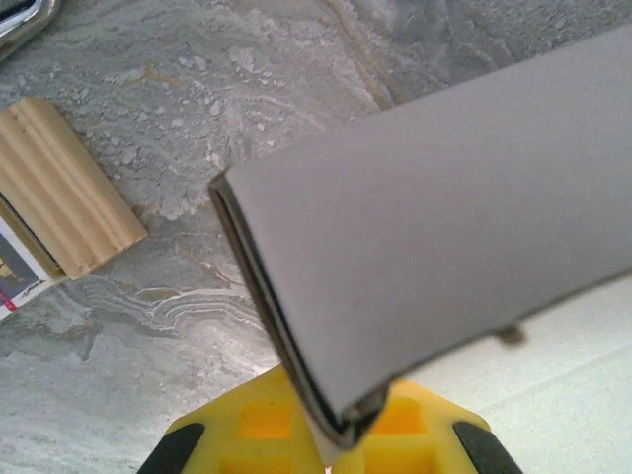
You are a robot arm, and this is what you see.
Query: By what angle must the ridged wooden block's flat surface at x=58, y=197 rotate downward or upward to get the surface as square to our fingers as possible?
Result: Turn it down by 16 deg.
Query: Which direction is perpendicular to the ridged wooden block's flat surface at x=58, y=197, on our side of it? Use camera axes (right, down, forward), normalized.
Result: (0.07, 0.17, -0.98)
